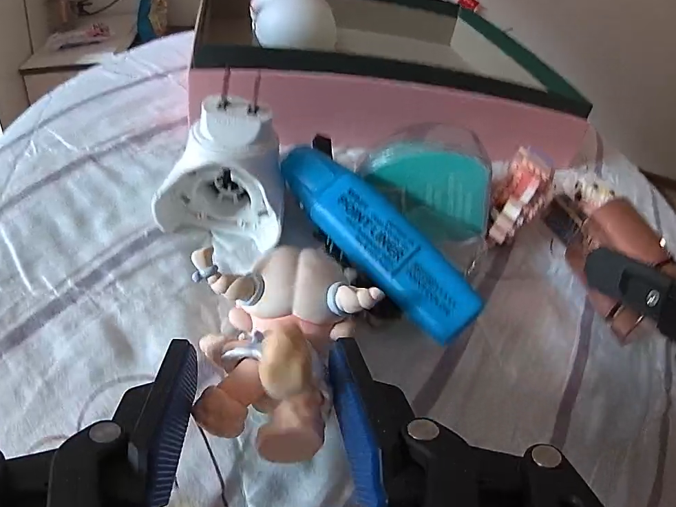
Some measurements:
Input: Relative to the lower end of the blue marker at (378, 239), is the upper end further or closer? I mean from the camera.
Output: Further
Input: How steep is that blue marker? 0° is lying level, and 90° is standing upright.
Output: 2 degrees
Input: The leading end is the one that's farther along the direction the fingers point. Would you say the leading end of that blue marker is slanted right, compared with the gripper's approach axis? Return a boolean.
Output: False
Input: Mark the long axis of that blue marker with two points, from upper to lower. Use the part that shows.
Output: (290, 152) and (463, 329)
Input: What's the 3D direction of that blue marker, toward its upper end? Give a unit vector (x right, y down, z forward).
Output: x=-0.61, y=-0.67, z=0.41
